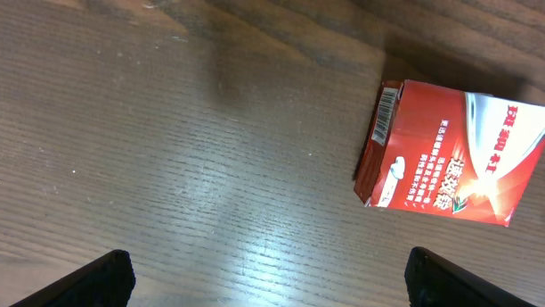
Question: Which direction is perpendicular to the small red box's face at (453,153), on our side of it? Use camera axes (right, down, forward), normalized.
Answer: (0.04, 0.24, -0.97)

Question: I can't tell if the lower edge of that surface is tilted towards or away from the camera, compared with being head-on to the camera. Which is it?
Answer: Away.

